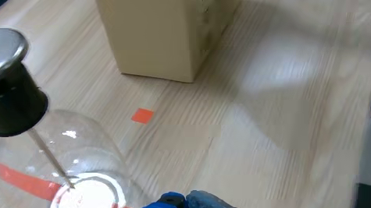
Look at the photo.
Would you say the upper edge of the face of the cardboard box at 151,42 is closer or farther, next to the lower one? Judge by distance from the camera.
closer
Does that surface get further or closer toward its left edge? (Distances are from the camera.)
further
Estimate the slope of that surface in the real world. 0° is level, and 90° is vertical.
90 deg
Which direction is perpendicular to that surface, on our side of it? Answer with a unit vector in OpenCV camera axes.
x=-0.36, y=0.67, z=-0.65
